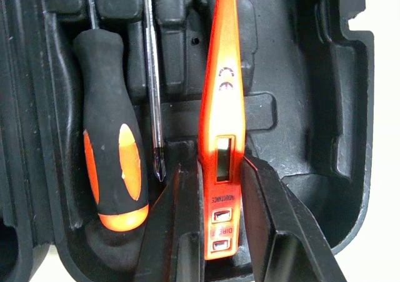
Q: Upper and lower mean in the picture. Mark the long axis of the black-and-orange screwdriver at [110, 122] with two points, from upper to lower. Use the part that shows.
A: [92, 0] and [126, 230]
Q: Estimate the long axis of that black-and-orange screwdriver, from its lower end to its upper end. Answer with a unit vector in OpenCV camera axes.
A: x=-0.12, y=-0.99, z=-0.04
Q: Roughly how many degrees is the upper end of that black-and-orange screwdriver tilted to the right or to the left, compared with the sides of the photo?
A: 9 degrees left.
